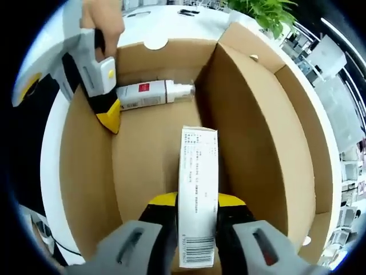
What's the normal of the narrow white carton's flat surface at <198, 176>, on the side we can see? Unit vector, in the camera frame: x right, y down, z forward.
(0.02, -0.30, -0.95)
